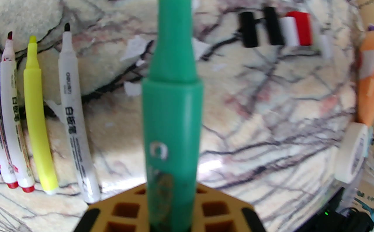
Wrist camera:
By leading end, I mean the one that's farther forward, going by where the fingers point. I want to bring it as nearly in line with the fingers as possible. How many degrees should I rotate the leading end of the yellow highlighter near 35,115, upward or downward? turn it down by 64°
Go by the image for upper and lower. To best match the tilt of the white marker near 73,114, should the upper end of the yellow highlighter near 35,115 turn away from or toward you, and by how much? turn it away from me by 2°
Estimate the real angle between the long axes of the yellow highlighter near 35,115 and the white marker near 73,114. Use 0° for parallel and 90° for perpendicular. 3°
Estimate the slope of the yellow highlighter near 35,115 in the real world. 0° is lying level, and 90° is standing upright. 1°
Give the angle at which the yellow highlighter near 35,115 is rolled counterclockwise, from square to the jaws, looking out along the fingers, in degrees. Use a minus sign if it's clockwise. 4
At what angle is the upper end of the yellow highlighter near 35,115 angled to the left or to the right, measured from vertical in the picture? left by 7°
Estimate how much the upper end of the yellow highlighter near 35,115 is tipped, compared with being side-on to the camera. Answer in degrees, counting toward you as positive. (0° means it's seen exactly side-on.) 7
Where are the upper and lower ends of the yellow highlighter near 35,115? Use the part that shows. 34,35 and 52,193
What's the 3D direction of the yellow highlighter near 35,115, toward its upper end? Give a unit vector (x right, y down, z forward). (-0.05, -0.99, -0.16)
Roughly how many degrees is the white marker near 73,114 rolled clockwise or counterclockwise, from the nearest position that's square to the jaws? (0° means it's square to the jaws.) CCW by 8°
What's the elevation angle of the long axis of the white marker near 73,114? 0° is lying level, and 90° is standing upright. 1°
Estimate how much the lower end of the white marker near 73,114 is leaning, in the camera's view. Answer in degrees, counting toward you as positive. -6
